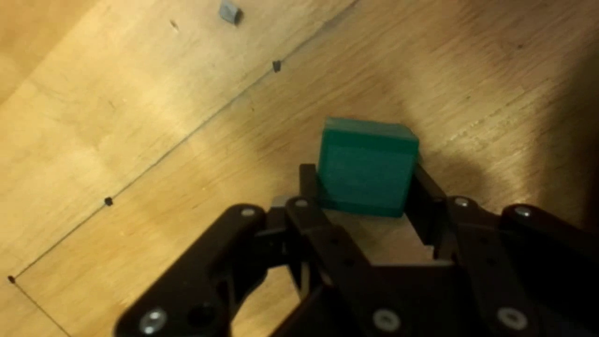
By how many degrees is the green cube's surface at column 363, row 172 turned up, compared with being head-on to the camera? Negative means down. -15
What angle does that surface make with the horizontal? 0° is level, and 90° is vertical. 3°.
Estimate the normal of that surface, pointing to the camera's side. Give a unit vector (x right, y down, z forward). x=-0.11, y=0.24, z=-0.97
